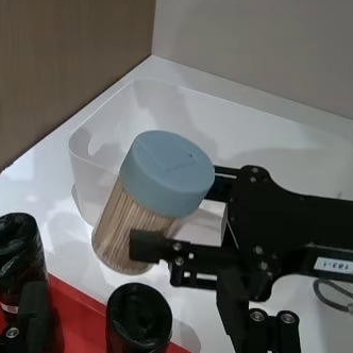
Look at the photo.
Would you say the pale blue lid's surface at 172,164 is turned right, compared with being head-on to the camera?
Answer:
Yes.
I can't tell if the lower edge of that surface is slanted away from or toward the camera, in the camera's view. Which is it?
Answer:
Toward.
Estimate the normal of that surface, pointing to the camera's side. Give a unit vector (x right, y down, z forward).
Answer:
x=0.37, y=-0.66, z=-0.66
